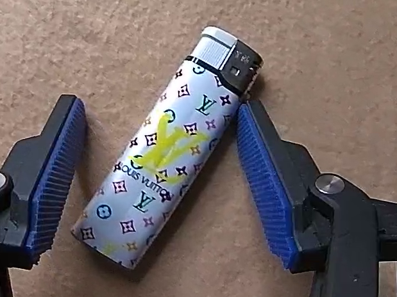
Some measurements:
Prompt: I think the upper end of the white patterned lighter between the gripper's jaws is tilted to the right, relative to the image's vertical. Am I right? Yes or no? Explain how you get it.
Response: Ends: upper (235,36); lower (102,256)
Result: Yes.

